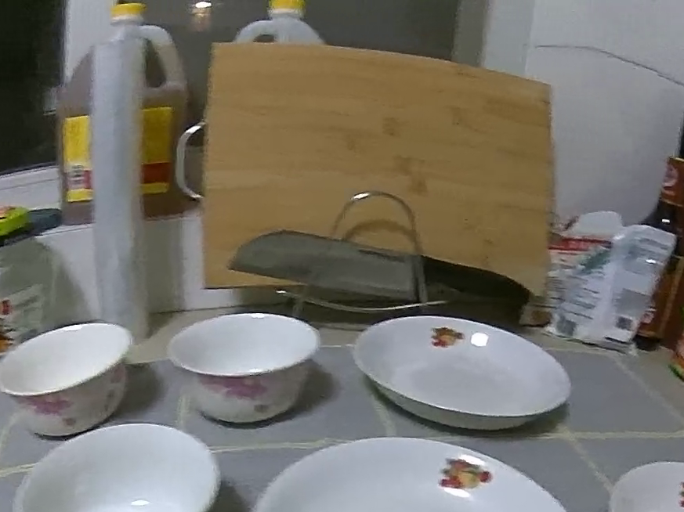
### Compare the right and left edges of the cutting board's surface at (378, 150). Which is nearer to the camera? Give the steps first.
Normal (right, down, forward): x=0.22, y=-0.05, z=-0.97
Result: Left.

